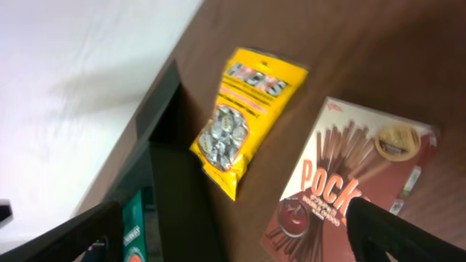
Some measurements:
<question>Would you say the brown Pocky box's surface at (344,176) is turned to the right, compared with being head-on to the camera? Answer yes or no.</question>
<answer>No.</answer>
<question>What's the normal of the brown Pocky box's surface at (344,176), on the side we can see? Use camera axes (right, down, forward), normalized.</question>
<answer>x=-0.74, y=-0.21, z=-0.64</answer>
